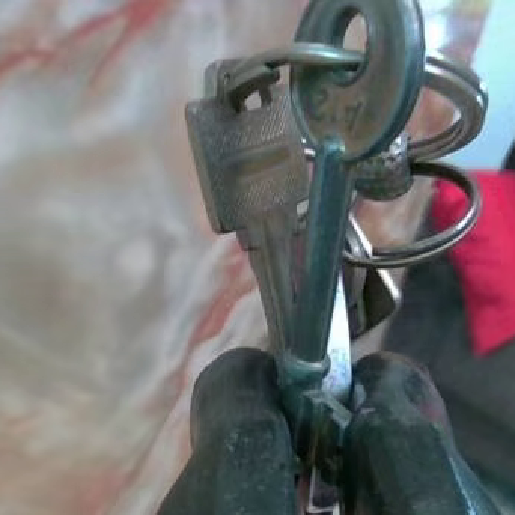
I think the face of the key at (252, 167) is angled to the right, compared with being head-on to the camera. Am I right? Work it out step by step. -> Normal (right, down, forward): (-0.24, 0.06, -0.97)
Result: no
